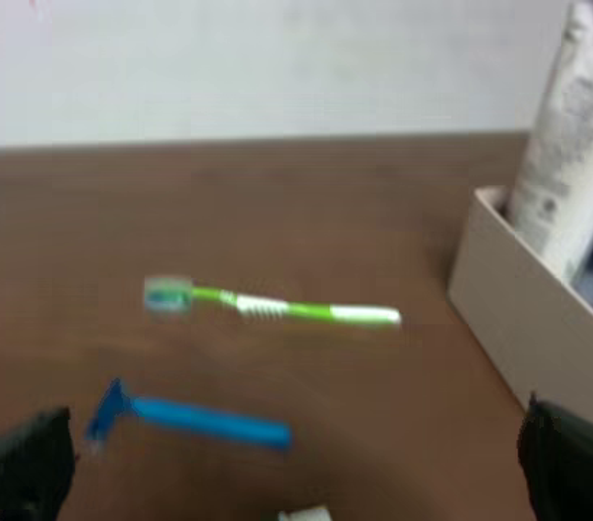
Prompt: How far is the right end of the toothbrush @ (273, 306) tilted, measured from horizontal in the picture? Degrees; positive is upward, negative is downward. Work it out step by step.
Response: Ends: right (401, 322); left (144, 289)
Result: -7

